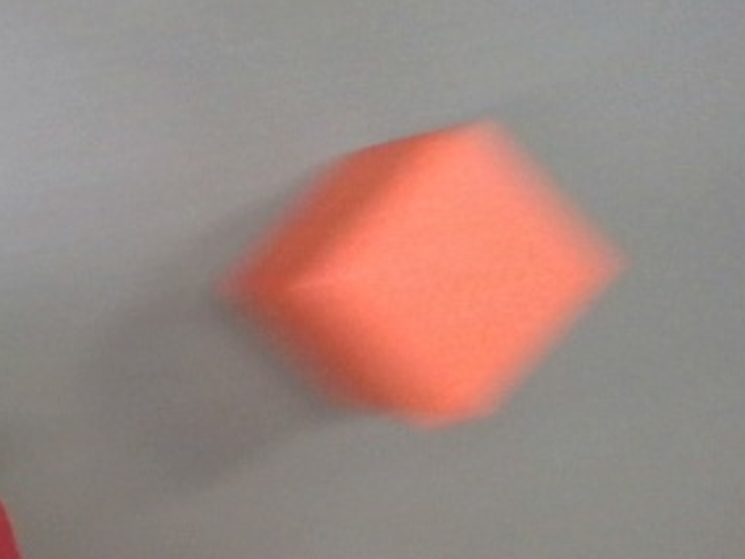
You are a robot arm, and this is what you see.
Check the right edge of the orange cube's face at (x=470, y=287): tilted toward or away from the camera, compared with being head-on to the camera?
Away from the camera
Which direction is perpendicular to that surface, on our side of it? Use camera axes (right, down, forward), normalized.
[0.49, 0.03, -0.87]
